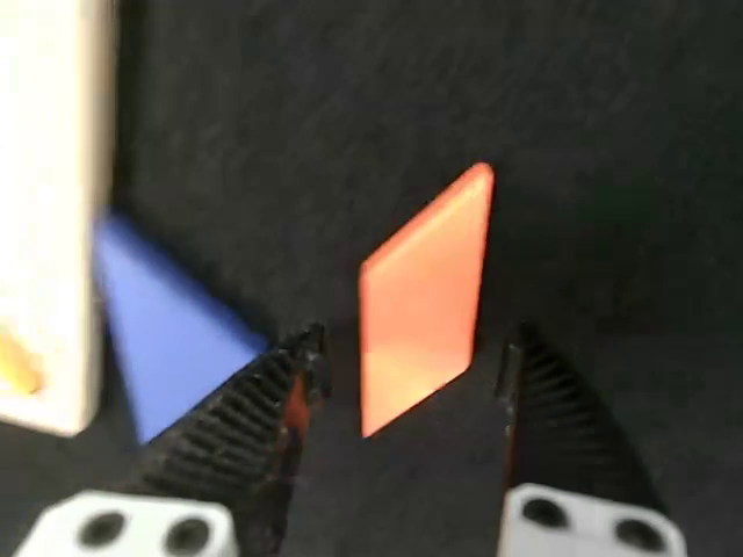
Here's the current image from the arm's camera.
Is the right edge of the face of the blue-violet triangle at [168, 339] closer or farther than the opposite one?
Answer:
Closer
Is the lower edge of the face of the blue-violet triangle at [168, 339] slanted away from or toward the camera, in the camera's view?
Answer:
Away
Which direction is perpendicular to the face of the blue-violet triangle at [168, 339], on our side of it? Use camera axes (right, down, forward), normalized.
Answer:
x=-0.08, y=0.47, z=-0.88
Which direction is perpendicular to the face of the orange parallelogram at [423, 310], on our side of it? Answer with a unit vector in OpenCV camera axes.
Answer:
x=-0.03, y=0.49, z=-0.87
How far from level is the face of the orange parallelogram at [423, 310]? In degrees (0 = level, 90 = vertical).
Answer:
1 degree
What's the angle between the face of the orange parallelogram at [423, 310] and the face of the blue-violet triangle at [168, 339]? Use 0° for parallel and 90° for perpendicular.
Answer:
4 degrees
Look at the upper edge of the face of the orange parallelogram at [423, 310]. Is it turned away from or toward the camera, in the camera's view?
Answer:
Toward
